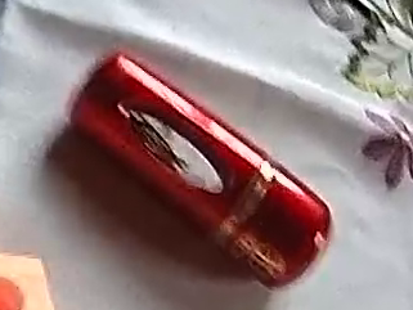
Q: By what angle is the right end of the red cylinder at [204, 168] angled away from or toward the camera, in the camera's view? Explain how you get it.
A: Ends: right [316, 259]; left [87, 79]
Axis, left to right (right, down, forward): x=0.80, y=0.60, z=0.00
Result: 0°
